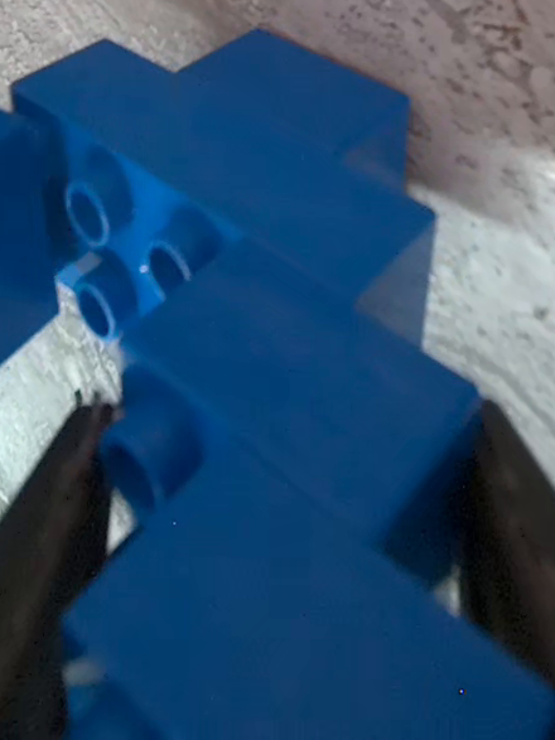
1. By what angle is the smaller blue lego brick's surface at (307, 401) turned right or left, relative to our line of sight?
5° right
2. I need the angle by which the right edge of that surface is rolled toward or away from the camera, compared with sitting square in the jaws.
3° away
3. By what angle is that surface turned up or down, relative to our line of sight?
36° up
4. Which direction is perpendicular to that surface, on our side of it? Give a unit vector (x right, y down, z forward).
[0.06, -0.61, -0.79]
